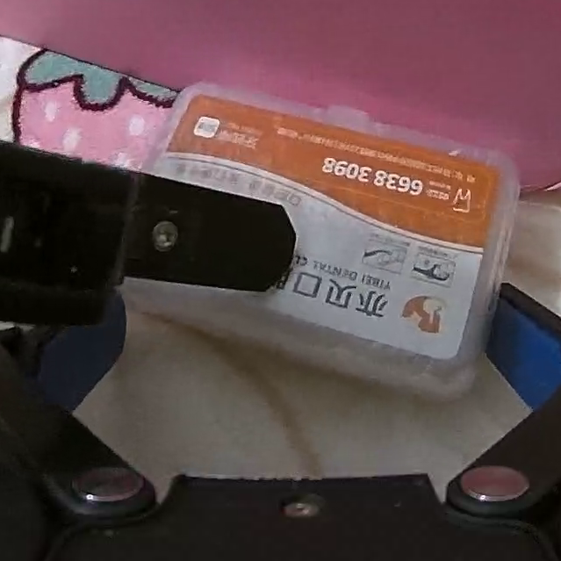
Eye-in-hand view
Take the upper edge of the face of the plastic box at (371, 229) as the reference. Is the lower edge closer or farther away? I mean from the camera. Closer
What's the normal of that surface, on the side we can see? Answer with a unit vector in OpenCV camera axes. x=-0.08, y=-0.30, z=-0.95
